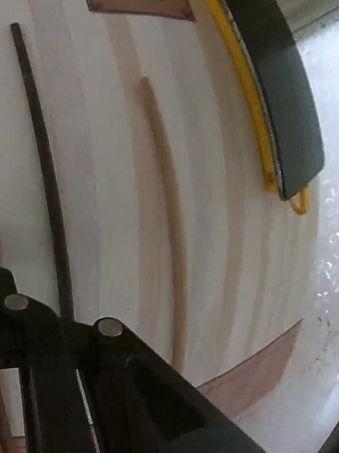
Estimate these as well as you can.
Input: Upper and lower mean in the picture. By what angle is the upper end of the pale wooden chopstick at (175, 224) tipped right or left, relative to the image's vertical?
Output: left by 6°
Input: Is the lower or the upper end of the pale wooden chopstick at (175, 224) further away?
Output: the lower end
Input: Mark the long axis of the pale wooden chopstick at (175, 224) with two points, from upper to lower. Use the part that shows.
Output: (142, 77) and (176, 374)
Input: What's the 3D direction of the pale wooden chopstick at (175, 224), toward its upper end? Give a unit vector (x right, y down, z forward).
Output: [-0.15, -0.95, -0.27]
